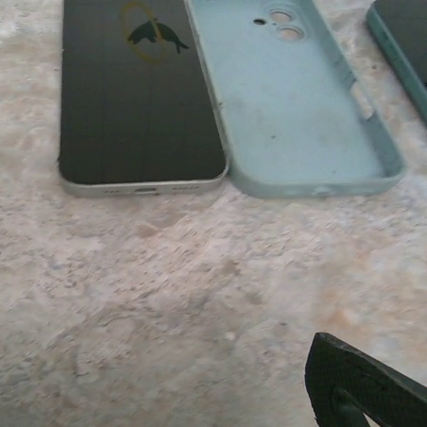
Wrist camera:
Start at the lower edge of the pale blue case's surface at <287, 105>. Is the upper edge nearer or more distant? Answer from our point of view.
more distant
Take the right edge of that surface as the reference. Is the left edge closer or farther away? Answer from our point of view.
closer
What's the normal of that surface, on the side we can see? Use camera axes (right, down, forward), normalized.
x=0.23, y=-0.54, z=-0.81
